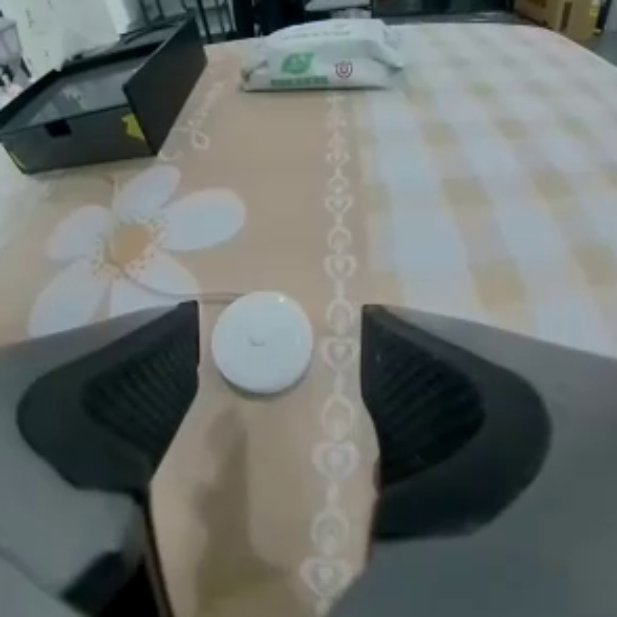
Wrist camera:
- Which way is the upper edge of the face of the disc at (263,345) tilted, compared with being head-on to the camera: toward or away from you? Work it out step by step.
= Normal (right, down, forward): x=-0.07, y=-0.37, z=-0.93
Result: Away from me
